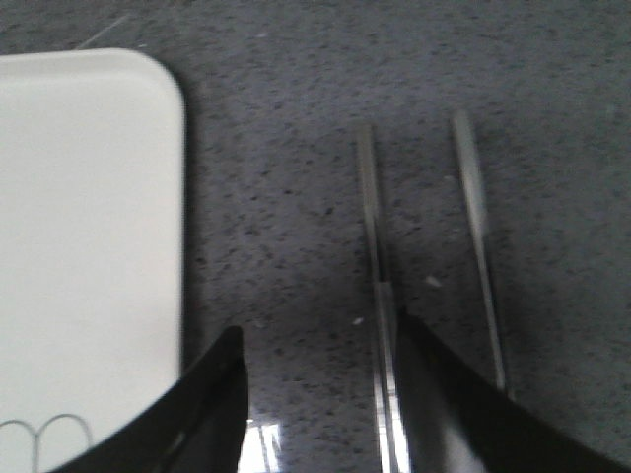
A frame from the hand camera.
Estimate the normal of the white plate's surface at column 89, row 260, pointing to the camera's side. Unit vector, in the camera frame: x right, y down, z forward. x=0.01, y=-0.15, z=-0.99
